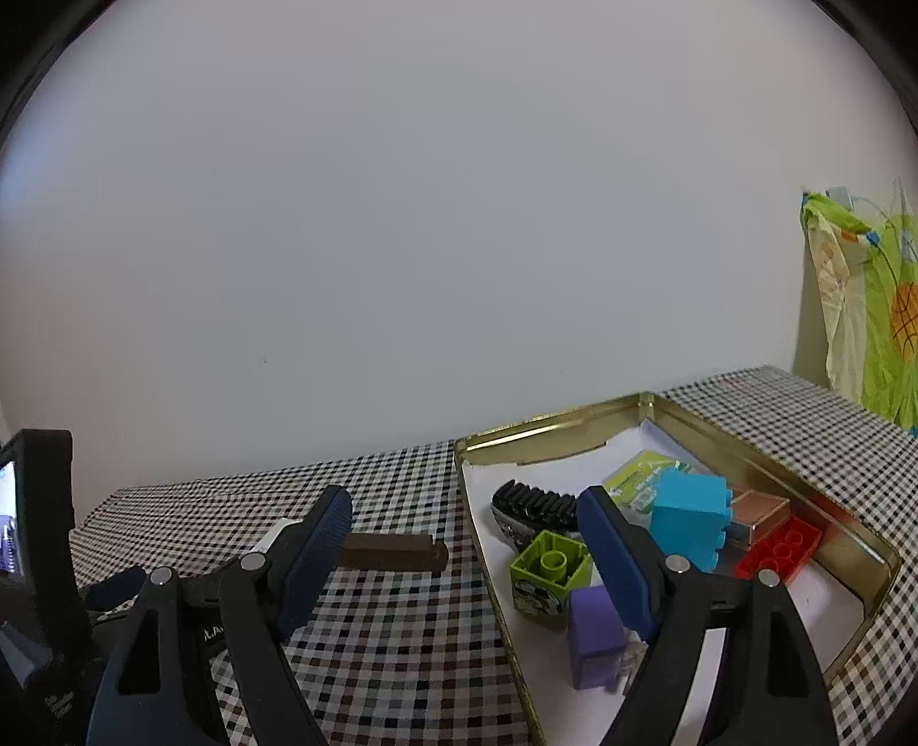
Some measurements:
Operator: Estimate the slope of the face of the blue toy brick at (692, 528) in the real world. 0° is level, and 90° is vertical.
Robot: 84 degrees
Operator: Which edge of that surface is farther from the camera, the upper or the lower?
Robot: Lower
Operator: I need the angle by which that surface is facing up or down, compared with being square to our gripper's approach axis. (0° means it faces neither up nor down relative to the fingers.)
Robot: Down by 5 degrees
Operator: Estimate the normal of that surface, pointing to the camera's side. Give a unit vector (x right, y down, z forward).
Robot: x=-0.54, y=0.25, z=-0.81
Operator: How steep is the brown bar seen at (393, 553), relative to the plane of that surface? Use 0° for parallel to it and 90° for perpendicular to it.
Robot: 22 degrees
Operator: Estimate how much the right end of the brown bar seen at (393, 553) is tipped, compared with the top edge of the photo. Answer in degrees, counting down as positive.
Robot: 3
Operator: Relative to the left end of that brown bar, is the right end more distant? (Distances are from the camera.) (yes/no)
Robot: No
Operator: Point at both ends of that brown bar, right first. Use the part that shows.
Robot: (448, 555) and (337, 549)
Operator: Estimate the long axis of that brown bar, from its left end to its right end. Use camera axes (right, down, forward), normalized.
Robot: x=0.97, y=-0.13, z=-0.22
